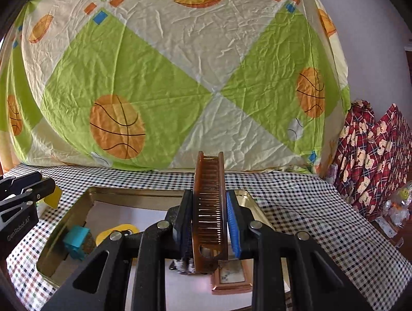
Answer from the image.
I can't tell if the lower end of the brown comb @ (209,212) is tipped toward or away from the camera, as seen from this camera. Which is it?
Toward the camera.
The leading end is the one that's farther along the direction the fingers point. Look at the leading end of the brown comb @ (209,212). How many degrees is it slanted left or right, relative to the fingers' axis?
0 degrees.
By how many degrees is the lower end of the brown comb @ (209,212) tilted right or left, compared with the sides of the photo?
0 degrees.
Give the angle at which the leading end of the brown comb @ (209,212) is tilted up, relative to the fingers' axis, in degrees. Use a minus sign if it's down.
34
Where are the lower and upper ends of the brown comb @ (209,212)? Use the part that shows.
(209,272) and (209,151)
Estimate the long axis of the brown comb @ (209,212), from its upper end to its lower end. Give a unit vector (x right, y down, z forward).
[-0.01, 0.76, -0.65]
